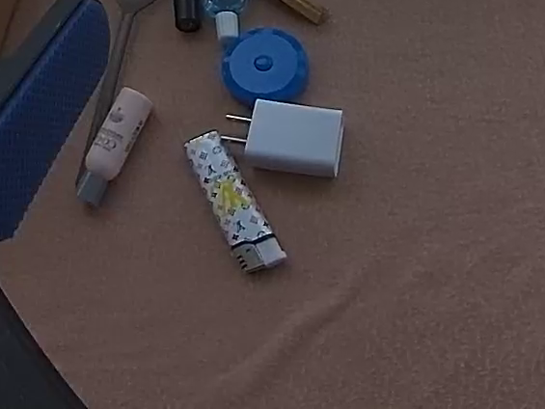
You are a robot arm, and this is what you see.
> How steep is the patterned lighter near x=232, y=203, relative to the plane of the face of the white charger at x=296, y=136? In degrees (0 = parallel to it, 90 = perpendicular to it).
2 degrees
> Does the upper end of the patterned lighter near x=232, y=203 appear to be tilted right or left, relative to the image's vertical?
left
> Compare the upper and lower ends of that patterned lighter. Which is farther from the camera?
upper
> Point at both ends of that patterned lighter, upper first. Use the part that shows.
x=199, y=135 and x=267, y=269
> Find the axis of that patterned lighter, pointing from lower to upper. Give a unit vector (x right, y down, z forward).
x=-0.43, y=-0.87, z=0.26
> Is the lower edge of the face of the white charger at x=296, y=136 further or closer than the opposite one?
closer
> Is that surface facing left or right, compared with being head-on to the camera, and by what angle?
5 degrees left
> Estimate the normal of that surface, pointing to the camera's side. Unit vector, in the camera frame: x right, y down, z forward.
x=-0.12, y=-0.19, z=-0.97
